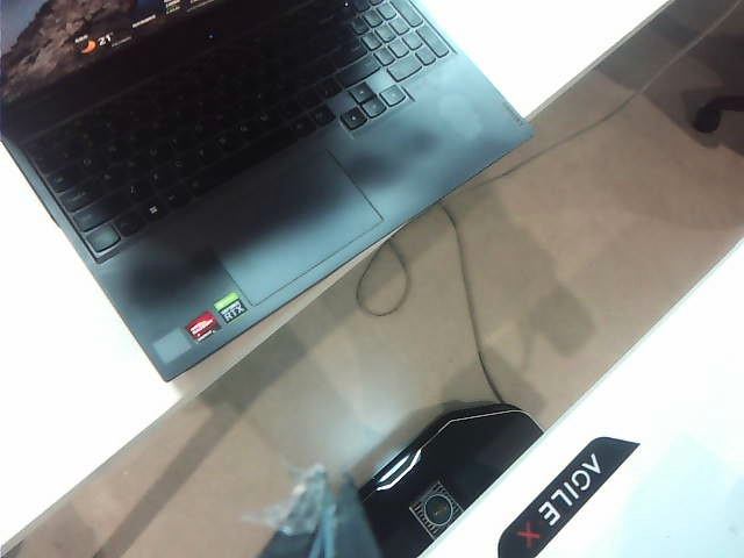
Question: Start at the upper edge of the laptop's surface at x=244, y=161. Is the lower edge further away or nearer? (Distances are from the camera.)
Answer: nearer

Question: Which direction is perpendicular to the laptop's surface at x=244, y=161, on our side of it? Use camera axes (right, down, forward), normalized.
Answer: x=0.11, y=-0.31, z=-0.94

